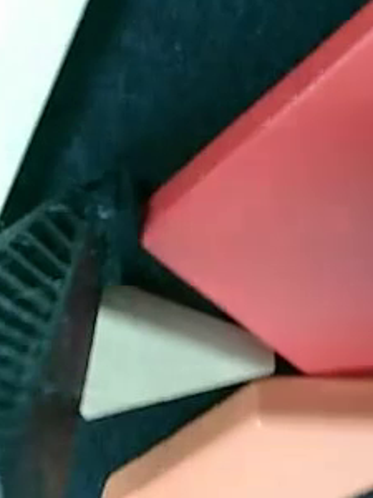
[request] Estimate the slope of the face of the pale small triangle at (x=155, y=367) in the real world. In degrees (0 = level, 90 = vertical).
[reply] 4°
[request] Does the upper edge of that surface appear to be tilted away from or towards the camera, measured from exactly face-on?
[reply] towards
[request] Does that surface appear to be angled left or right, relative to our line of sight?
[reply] left
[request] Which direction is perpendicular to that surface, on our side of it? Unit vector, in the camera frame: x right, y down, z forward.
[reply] [-0.07, 0.59, -0.80]
